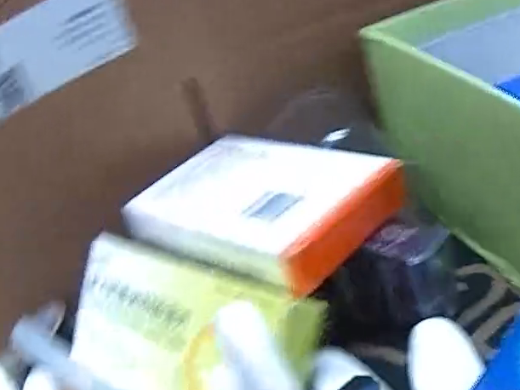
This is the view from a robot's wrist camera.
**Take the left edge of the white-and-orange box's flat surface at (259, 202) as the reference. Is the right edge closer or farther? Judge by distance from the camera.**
Closer

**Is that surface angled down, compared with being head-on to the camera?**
Nope

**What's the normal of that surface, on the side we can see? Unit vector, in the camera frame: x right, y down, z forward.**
[-0.34, -0.82, -0.45]

